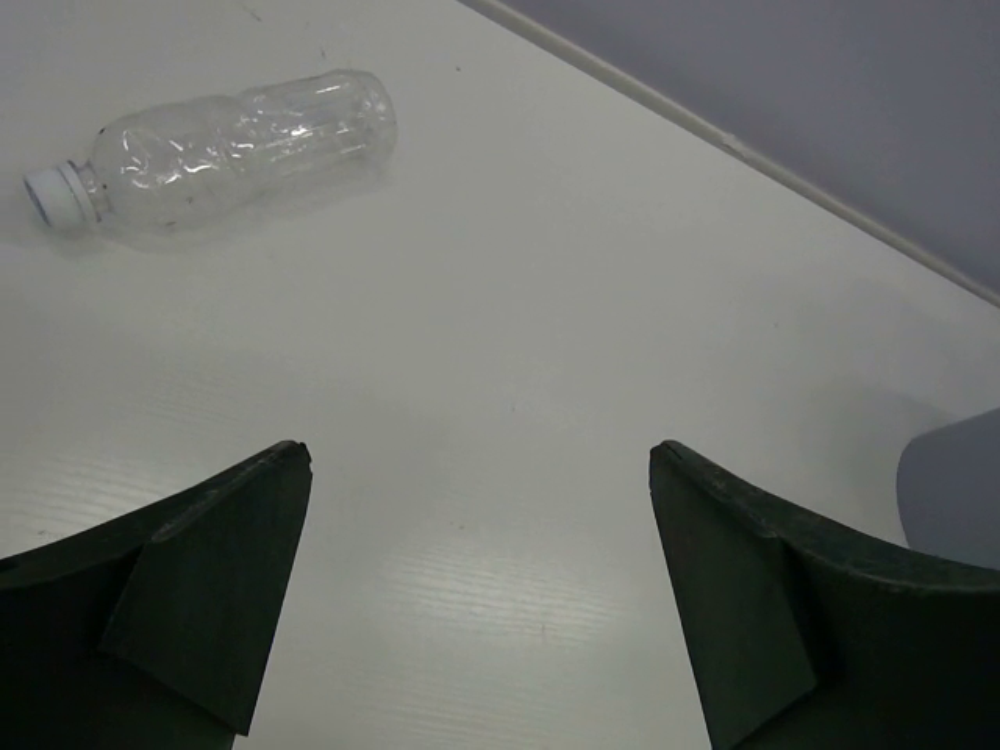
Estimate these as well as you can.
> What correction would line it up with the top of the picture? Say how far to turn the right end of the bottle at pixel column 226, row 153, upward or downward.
turn it down by 17°
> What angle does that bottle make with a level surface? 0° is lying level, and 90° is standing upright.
2°
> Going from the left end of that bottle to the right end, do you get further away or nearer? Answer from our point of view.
further away
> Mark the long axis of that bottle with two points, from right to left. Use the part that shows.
column 390, row 103 and column 38, row 211
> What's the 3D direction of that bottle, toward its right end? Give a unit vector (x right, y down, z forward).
x=0.72, y=-0.47, z=0.51
